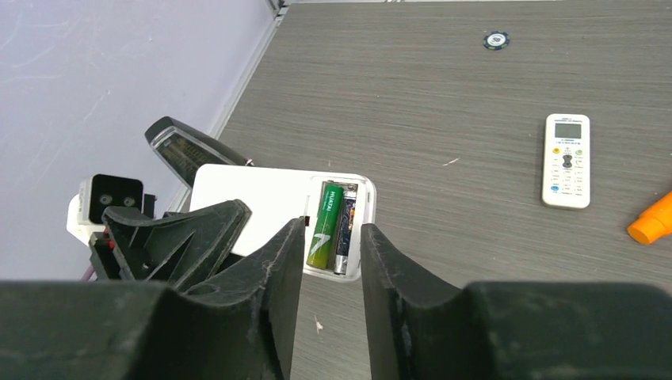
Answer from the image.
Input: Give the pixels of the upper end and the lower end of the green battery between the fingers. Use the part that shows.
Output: column 335, row 185 and column 316, row 268
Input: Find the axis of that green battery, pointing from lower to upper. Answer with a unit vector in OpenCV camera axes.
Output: (0.23, -0.97, 0.10)
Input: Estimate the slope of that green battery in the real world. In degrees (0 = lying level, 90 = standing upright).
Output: 15 degrees
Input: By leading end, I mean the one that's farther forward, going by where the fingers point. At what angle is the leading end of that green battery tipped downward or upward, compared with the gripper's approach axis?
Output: 34 degrees upward
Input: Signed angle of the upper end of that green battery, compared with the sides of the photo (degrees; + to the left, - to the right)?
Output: -13
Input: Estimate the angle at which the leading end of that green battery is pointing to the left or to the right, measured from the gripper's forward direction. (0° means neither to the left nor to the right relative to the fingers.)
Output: 15 degrees to the right
